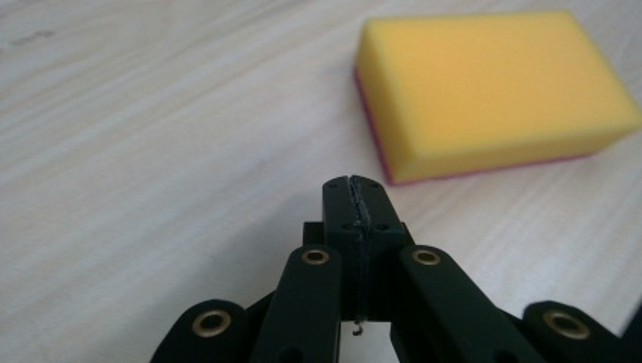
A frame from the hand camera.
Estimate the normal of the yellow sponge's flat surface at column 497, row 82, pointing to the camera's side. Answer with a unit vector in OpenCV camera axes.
x=0.11, y=-0.38, z=-0.92
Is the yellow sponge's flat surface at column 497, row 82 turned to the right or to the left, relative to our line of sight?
to the right
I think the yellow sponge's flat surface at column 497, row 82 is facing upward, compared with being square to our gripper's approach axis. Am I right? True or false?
true
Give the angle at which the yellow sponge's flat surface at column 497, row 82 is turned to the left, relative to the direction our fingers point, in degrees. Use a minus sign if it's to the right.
-8
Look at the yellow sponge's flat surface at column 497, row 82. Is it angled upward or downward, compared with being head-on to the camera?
upward
